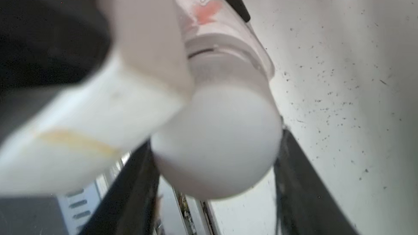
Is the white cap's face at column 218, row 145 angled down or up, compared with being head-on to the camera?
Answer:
down
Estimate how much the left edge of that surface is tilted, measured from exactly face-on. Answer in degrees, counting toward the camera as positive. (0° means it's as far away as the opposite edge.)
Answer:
6
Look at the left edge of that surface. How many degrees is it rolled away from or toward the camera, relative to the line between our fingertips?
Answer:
toward by 5 degrees
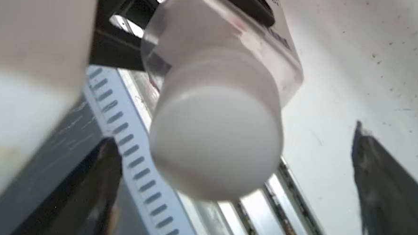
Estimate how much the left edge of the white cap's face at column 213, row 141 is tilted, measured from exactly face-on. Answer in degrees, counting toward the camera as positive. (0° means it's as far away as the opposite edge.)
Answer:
-8
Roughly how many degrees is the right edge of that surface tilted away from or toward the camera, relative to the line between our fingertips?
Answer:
toward by 2 degrees
